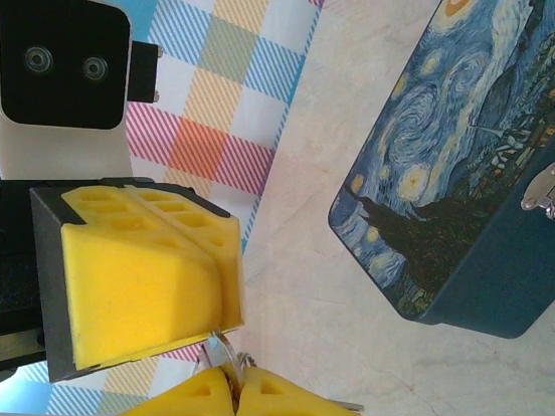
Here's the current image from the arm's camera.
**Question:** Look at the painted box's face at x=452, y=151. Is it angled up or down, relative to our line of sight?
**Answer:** up

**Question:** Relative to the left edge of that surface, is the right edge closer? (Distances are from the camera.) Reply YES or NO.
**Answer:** YES

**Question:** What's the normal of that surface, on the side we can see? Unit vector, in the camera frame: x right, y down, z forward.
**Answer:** [-0.88, -0.27, -0.39]

